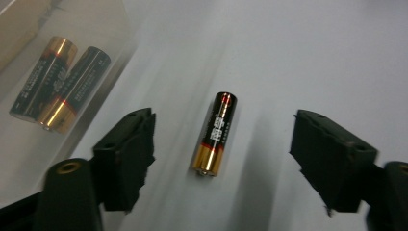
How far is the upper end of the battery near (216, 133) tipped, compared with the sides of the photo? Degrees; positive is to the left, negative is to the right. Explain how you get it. Ends: upper (228, 92); lower (203, 175)
Result: -17
